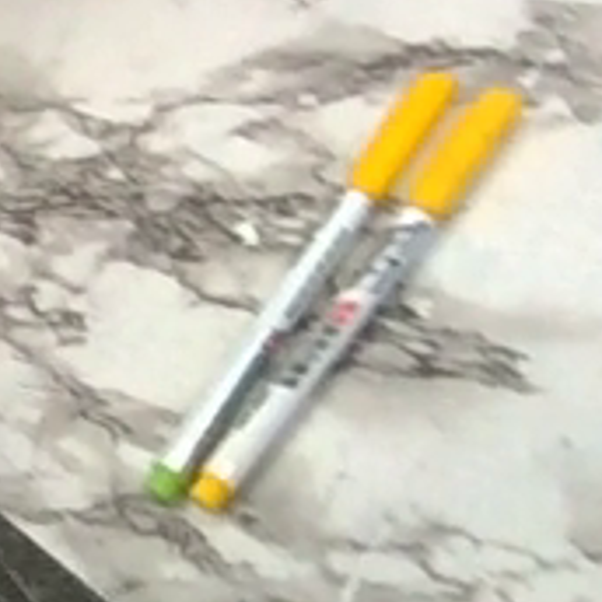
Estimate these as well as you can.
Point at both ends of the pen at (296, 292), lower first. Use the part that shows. (157, 497) and (445, 72)
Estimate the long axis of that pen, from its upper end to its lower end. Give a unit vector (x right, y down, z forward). [-0.51, 0.80, -0.32]
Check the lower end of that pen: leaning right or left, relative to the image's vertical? left
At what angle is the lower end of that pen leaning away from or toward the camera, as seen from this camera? 20 deg toward
